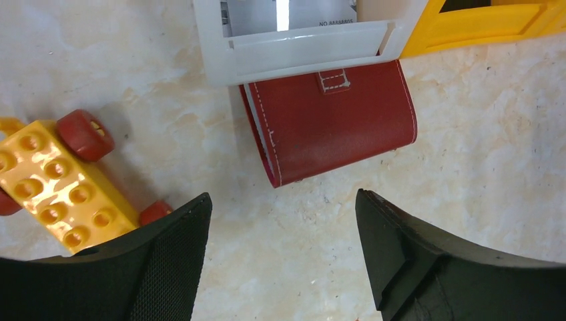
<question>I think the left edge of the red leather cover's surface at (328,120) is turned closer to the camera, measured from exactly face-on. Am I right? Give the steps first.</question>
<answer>Normal (right, down, forward): [0.25, -0.03, -0.97]
Result: yes</answer>
